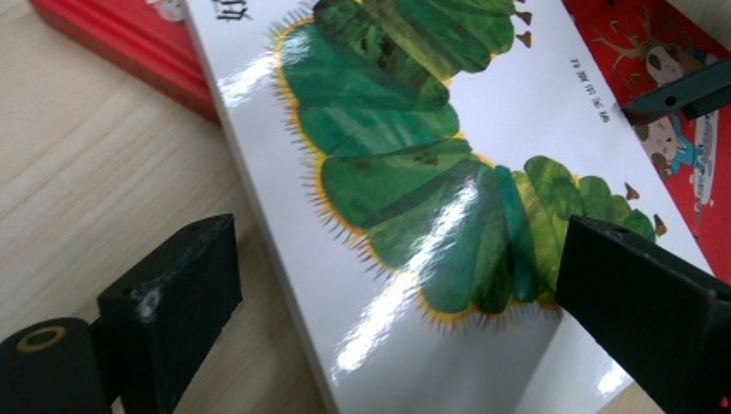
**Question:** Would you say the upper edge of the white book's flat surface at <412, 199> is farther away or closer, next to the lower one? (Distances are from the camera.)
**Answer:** Farther away.

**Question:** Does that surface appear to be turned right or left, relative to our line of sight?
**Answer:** Right.

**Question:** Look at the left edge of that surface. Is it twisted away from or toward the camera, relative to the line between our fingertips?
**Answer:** Toward.

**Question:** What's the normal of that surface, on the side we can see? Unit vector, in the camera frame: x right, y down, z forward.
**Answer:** (0.29, -0.25, -0.92)

